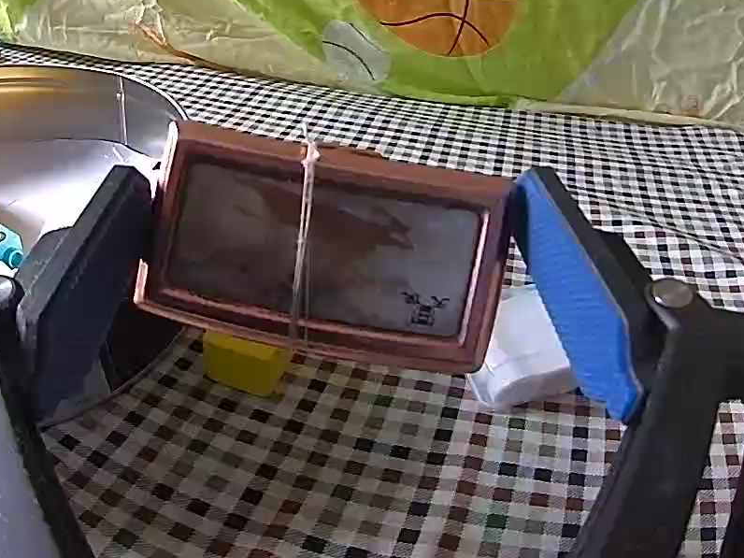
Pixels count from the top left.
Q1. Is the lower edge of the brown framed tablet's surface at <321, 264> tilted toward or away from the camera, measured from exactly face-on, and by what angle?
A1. 7 degrees away

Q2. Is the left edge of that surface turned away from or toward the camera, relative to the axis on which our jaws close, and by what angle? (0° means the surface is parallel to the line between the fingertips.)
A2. 1 degree away

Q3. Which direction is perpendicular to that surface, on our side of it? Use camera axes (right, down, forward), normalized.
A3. [0.06, 0.15, -0.99]

